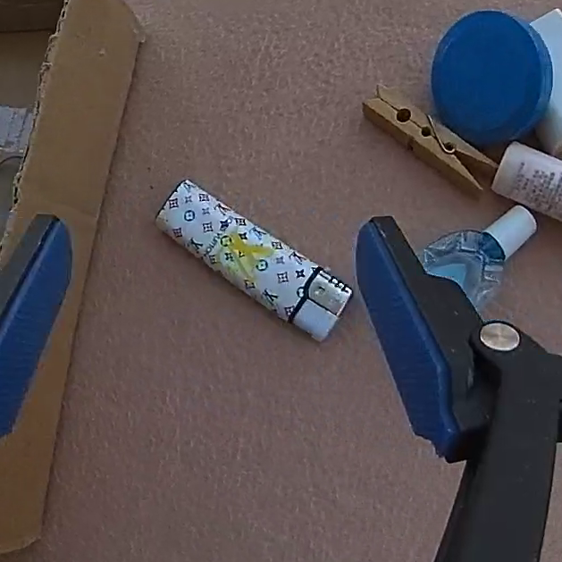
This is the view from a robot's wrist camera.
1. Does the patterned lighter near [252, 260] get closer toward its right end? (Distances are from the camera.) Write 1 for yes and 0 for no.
1
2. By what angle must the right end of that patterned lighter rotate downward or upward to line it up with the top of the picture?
turn it up by 35 degrees
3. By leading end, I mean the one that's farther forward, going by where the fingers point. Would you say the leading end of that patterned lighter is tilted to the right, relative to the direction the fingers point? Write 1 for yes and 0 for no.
0
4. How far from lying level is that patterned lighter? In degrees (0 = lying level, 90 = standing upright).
0 degrees
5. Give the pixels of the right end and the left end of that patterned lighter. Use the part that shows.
[339, 319] and [165, 198]
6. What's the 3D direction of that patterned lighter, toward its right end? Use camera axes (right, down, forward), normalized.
x=0.80, y=0.56, z=-0.22
